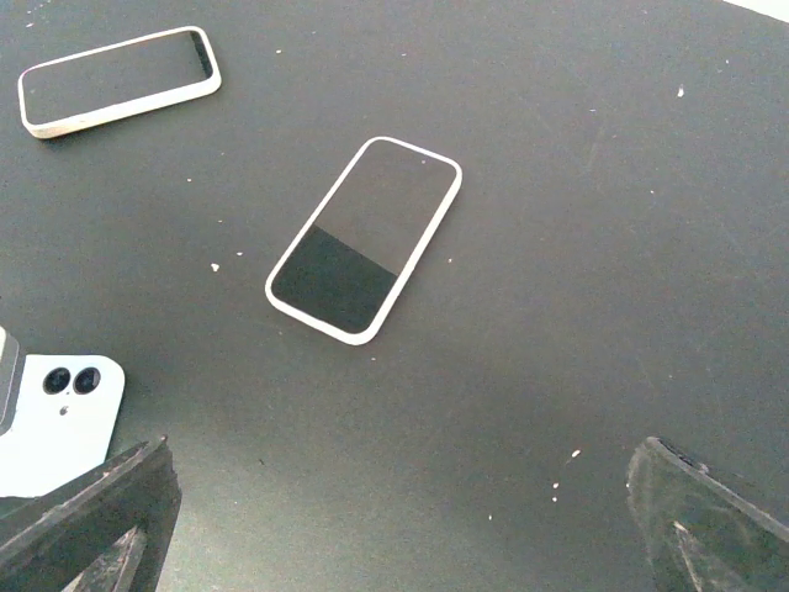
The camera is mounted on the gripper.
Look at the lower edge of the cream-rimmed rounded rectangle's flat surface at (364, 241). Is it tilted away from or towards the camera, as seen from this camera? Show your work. Normal (right, down, forward): x=-0.01, y=-0.45, z=-0.89
Result: Towards
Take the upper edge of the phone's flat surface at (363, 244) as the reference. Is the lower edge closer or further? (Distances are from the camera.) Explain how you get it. Normal (right, down, forward): x=-0.01, y=-0.45, z=-0.89
Result: Closer
